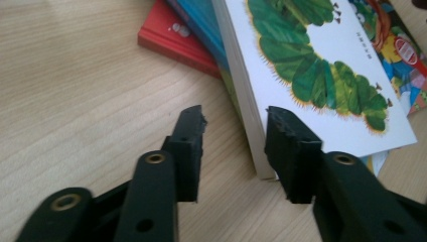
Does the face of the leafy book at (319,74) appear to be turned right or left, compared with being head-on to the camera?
Right
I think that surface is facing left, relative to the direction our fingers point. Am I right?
No
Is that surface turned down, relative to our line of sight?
No
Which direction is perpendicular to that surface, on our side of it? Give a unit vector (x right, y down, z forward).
x=0.33, y=-0.32, z=-0.89
